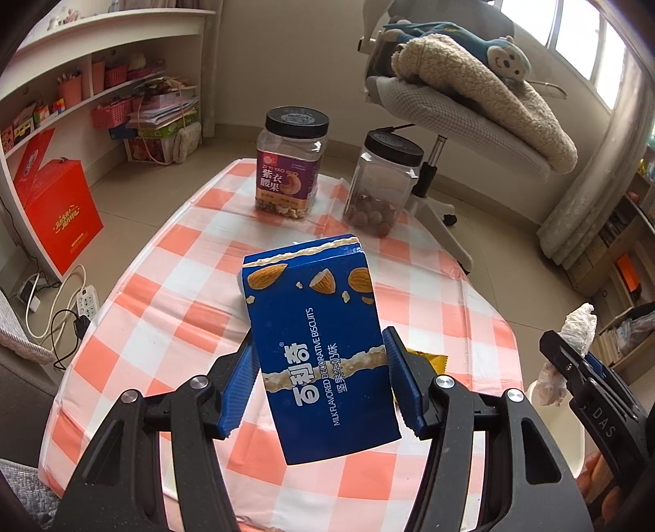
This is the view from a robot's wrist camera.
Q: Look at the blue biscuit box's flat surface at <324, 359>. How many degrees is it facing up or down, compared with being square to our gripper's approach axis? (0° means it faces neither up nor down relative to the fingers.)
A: Up by 25 degrees
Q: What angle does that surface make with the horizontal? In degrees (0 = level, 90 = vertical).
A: 30 degrees
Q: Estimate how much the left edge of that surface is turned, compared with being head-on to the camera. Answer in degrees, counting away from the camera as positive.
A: -3
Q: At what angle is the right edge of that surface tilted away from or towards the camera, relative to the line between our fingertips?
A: Away from the camera by 1 degree
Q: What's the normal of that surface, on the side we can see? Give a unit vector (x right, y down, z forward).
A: x=0.06, y=-0.19, z=-0.98
